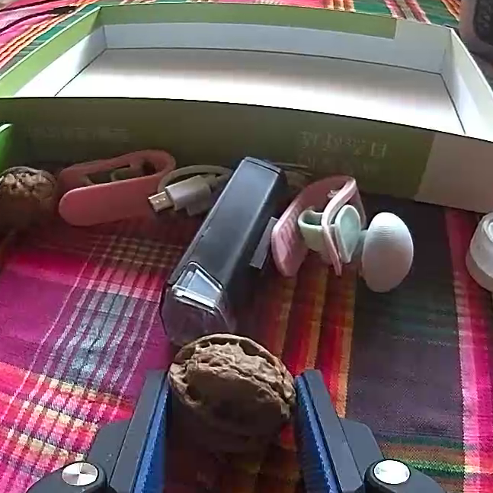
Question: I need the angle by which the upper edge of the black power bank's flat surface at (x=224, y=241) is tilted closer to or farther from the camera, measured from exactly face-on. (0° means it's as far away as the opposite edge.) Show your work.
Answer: Normal (right, down, forward): (0.23, -0.62, -0.75)
Result: 40° farther

